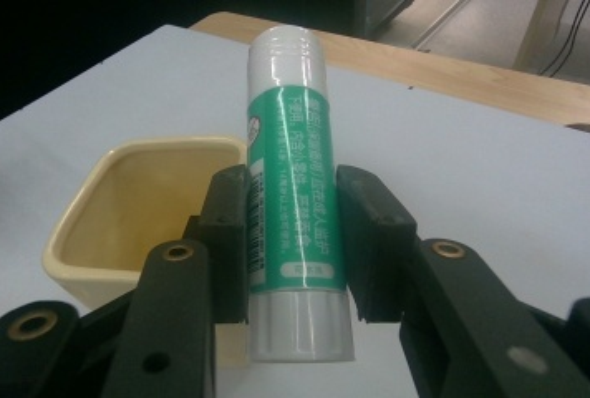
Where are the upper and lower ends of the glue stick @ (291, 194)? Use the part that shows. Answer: (282, 26) and (300, 361)
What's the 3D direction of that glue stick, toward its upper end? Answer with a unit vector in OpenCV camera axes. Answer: x=-0.05, y=-0.92, z=0.39
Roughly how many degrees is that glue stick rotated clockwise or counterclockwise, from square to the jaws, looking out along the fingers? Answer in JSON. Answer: {"direction": "counterclockwise", "degrees": 2}
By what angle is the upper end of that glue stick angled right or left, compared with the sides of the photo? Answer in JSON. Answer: {"direction": "left", "degrees": 3}
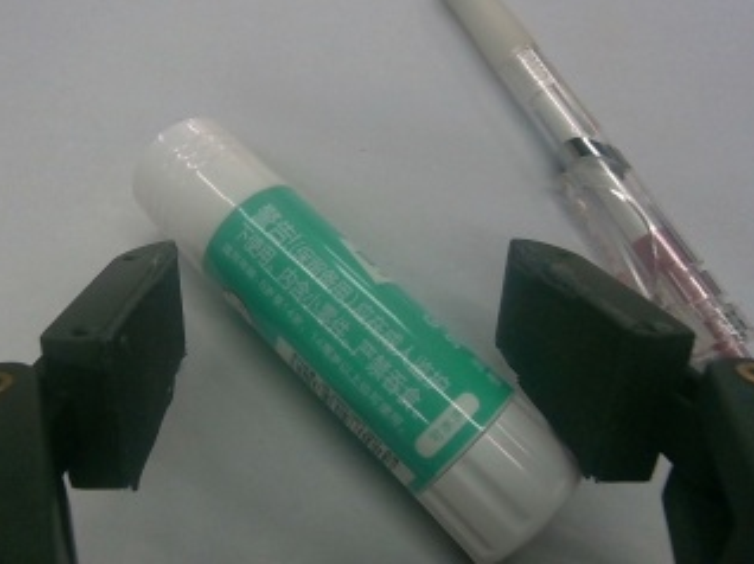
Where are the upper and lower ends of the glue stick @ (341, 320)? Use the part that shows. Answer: (161, 134) and (541, 527)
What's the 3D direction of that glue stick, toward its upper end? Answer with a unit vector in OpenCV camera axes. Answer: x=-0.69, y=-0.67, z=0.25
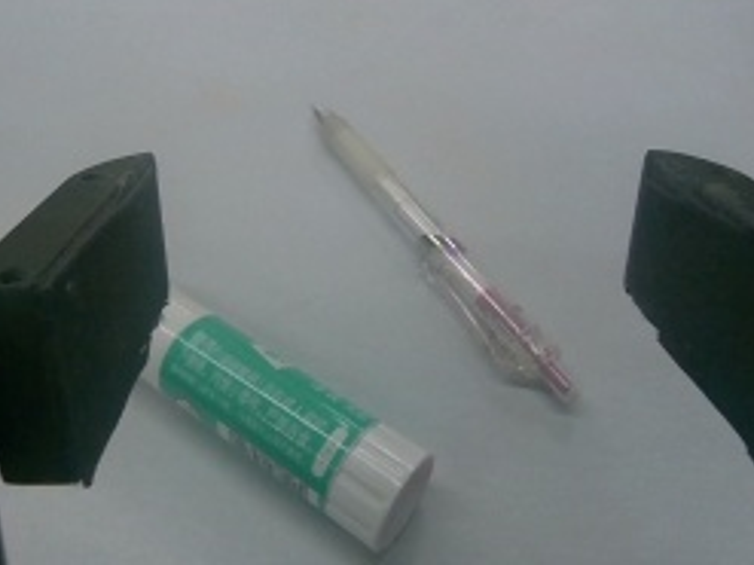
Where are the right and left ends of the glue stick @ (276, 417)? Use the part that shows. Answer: (412, 511) and (145, 327)
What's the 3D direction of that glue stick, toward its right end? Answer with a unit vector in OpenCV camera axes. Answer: x=0.83, y=0.42, z=-0.37
